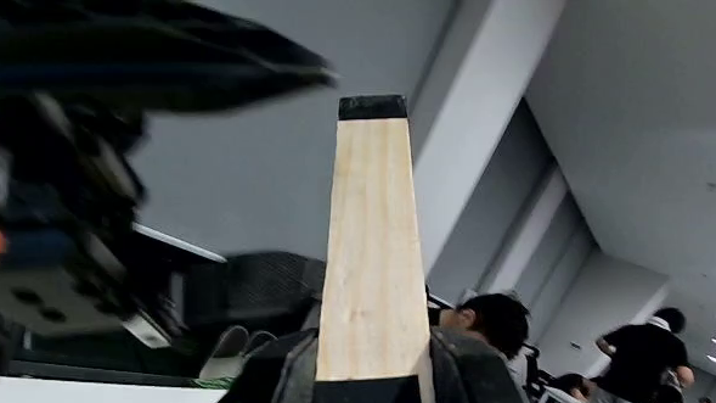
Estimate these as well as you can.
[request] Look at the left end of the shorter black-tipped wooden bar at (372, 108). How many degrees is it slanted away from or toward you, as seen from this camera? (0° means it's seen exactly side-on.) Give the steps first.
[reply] Ends: left (337, 109); right (406, 106)
Axis, right to left (right, down, forward): x=-1.00, y=0.05, z=0.06
Result: Away from me by 1°
